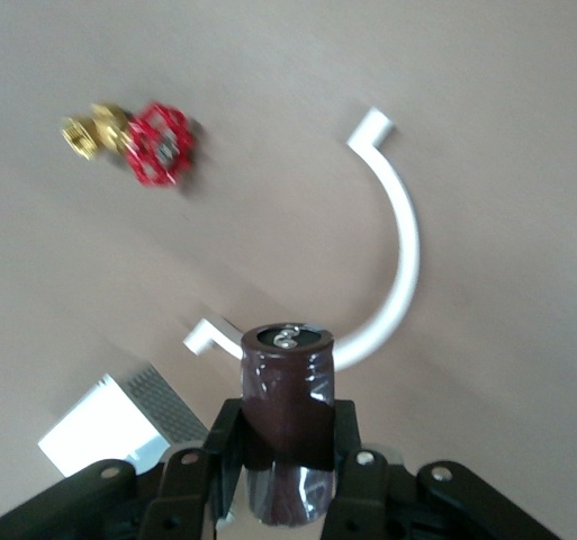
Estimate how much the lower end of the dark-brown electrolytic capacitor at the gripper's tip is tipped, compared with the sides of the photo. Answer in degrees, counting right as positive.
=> -1
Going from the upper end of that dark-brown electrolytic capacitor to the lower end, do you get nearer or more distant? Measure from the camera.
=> more distant
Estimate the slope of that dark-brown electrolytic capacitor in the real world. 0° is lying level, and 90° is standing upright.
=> 5 degrees
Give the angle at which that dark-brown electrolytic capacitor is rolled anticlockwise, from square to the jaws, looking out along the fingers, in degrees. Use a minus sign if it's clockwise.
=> -2
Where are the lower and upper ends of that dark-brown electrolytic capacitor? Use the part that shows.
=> (287,526) and (289,324)
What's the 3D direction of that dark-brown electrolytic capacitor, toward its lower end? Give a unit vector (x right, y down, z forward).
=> [-0.01, 0.99, 0.12]
